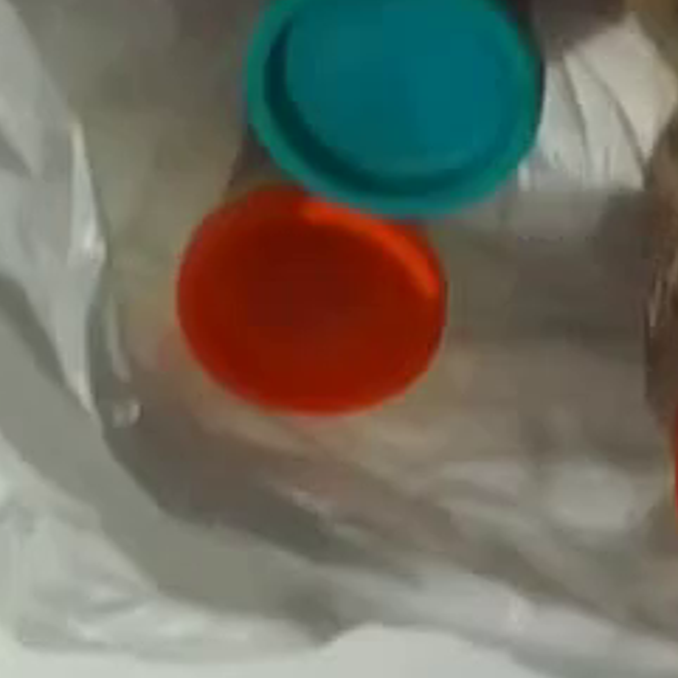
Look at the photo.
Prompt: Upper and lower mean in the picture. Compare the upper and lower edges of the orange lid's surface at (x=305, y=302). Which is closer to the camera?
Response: Upper.

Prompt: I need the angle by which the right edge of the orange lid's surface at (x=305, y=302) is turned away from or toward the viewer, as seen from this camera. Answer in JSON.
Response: {"direction": "toward", "degrees": 4}

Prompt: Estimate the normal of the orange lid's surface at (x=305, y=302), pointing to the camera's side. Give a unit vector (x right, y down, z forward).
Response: x=-0.04, y=0.63, z=-0.78

